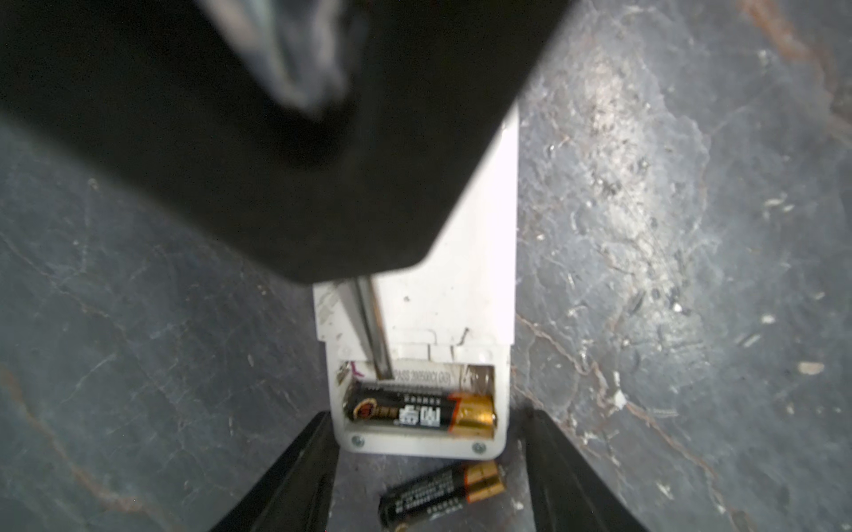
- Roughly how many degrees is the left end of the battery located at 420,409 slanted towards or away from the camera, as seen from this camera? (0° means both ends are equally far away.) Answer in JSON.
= {"direction": "away", "degrees": 5}
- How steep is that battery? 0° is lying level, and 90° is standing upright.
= 2°.
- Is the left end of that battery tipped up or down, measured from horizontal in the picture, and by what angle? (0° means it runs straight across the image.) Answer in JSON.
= {"direction": "up", "degrees": 8}
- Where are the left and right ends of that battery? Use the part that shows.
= 346,399 and 495,420
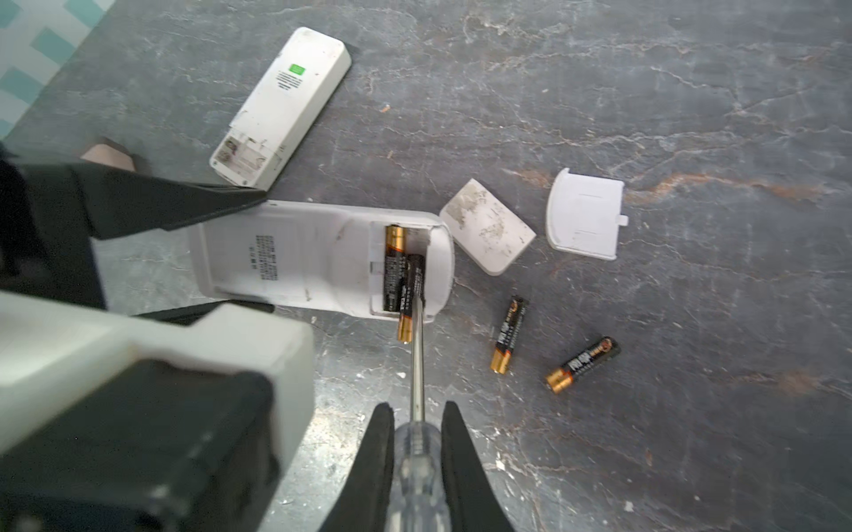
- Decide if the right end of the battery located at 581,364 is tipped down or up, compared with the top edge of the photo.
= Up.
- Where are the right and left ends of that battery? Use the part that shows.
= 616,341 and 548,385
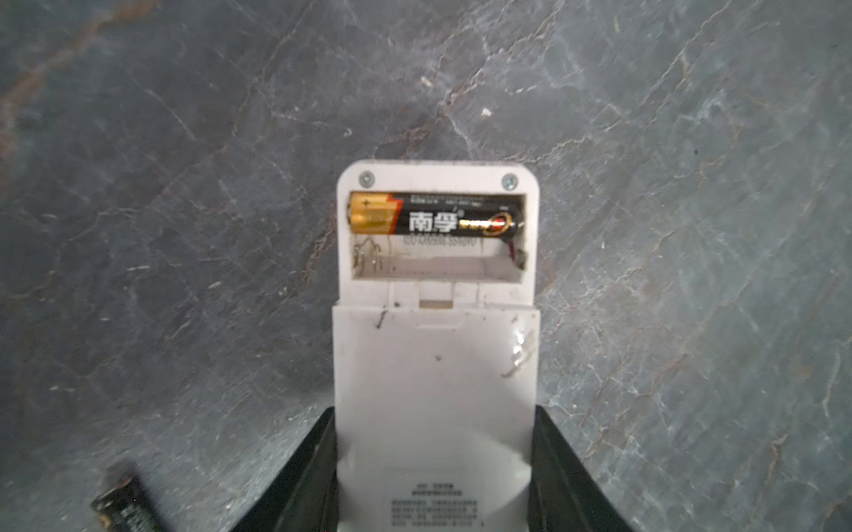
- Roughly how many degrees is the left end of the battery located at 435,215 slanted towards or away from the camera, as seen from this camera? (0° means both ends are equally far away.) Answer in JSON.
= {"direction": "towards", "degrees": 3}
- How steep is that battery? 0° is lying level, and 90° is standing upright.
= 10°.
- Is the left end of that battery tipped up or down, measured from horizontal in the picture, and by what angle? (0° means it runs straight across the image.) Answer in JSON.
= {"direction": "up", "degrees": 3}
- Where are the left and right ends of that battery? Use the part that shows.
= 349,211 and 523,219
